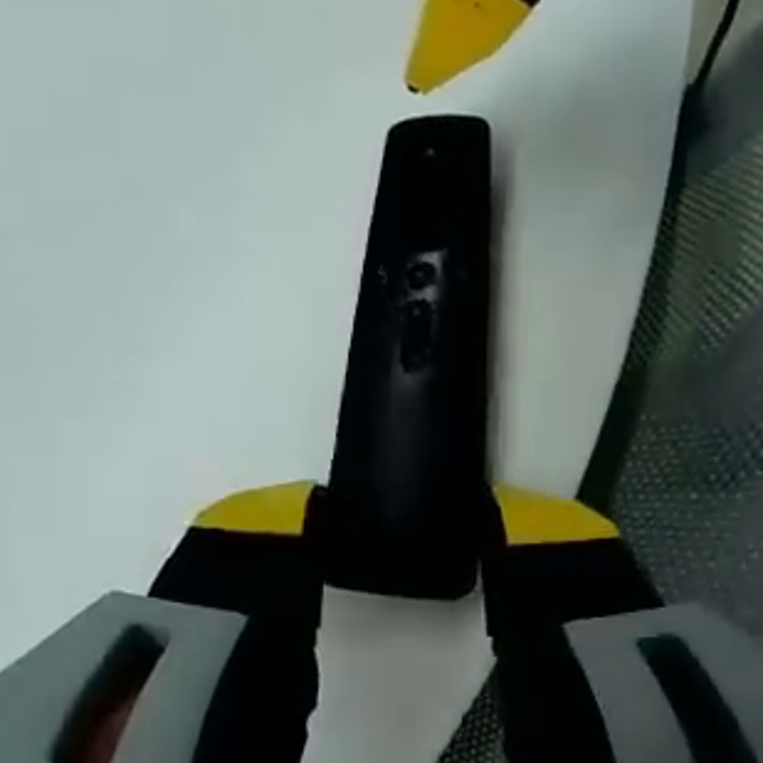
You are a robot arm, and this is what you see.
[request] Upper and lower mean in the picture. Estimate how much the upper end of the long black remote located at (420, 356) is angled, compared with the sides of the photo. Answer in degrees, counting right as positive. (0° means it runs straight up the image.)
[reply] 6
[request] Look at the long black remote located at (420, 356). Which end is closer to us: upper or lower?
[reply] Lower.
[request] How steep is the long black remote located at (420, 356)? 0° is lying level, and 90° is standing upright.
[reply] 4°.
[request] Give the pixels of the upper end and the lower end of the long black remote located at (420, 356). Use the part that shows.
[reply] (442, 114) and (394, 596)
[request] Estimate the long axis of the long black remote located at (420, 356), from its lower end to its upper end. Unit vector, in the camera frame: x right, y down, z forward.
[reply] (0.12, -0.96, 0.24)
